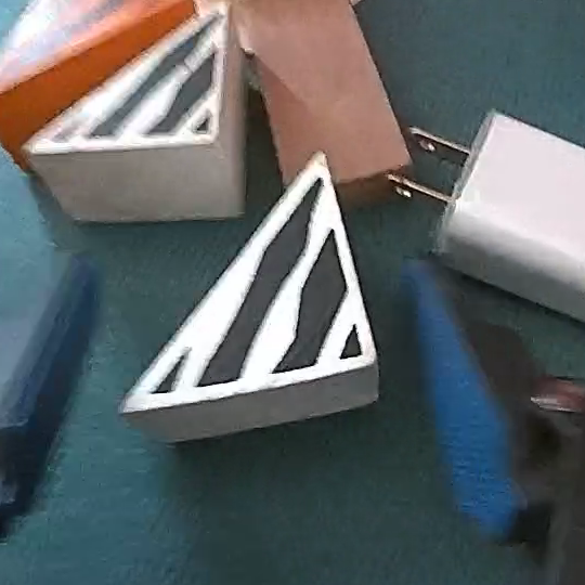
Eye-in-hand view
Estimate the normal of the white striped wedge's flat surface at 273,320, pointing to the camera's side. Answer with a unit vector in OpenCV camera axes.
[-0.12, -0.38, -0.92]
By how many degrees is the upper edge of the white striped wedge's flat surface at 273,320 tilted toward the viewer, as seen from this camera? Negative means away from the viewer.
-20
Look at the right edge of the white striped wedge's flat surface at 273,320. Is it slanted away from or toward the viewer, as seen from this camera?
Toward the viewer.
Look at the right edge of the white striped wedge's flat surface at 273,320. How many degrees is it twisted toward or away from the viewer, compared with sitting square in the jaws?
Toward the viewer by 11°.
